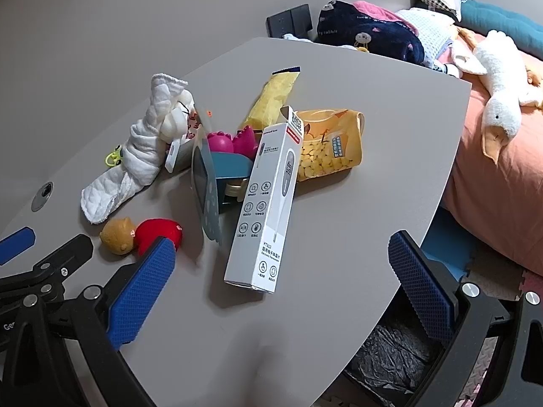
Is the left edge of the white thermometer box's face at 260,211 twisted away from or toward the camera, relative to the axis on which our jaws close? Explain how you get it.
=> Normal (right, down, forward): x=-0.50, y=-0.45, z=-0.74
Line between the fingertips: x=1.00, y=0.01, z=-0.04
Result: away
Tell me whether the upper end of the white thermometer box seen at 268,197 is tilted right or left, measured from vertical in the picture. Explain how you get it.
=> Ends: upper 288,105; lower 249,288
Result: right
